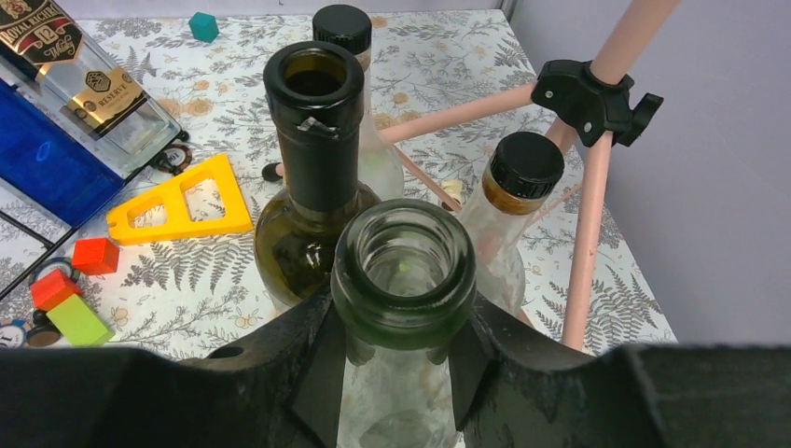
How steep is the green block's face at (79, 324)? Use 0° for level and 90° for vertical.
7°
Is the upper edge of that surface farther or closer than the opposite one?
farther
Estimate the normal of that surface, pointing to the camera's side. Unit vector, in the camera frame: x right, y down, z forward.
x=0.13, y=-0.40, z=-0.90
